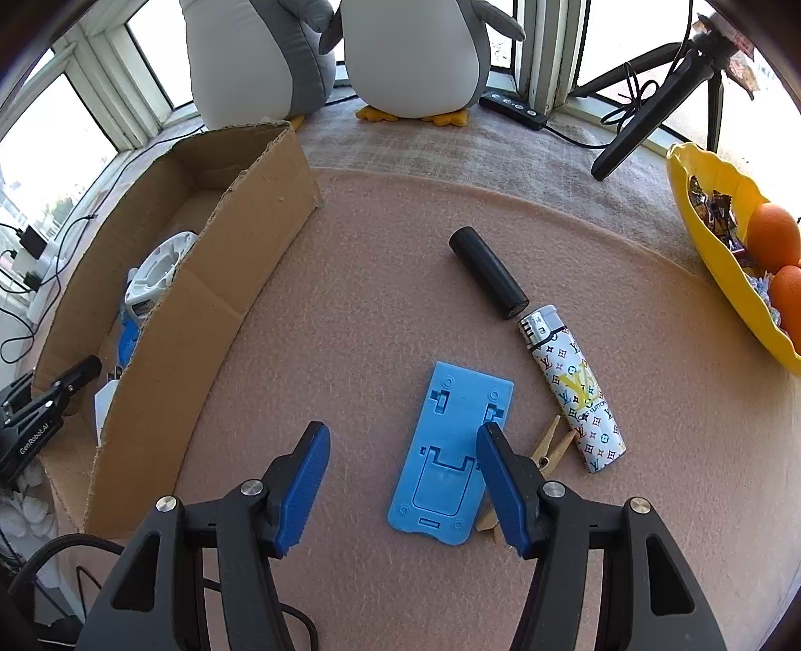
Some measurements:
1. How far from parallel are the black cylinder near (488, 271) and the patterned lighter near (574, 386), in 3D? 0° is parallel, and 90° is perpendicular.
5 deg
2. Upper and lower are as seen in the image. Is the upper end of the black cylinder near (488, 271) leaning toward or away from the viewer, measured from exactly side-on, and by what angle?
24 deg away
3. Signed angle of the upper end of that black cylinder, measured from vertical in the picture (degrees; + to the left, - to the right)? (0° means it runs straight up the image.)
37
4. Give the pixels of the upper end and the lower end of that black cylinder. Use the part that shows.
(456, 230) and (518, 313)
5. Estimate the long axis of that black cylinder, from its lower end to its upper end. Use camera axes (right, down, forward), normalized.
[-0.45, -0.80, 0.40]
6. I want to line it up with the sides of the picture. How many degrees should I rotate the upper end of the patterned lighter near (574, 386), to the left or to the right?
turn it 26 deg right
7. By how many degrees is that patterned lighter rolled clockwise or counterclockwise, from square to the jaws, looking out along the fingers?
27 deg CCW
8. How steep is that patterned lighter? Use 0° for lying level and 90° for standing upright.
0 deg
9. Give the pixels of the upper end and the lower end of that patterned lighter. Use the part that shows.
(532, 311) and (609, 465)
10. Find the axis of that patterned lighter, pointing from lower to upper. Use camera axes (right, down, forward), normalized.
[-0.37, -0.83, 0.43]
